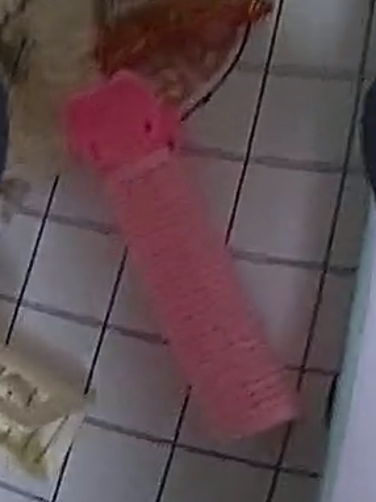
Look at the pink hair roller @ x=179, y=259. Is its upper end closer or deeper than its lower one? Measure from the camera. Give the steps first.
Ends: upper x=104, y=77; lower x=258, y=436
Axis, lower to upper (right, down, forward): [-0.37, -0.89, 0.26]
Result: Deeper
